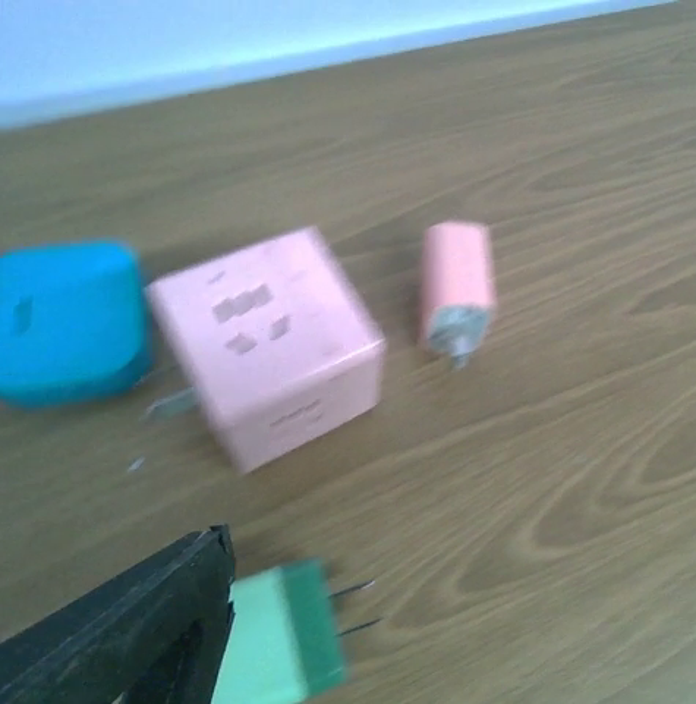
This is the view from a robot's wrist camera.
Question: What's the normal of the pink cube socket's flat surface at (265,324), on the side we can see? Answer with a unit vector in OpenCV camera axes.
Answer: x=0.00, y=-0.44, z=-0.90

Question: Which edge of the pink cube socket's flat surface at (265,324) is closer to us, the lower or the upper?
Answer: the lower edge

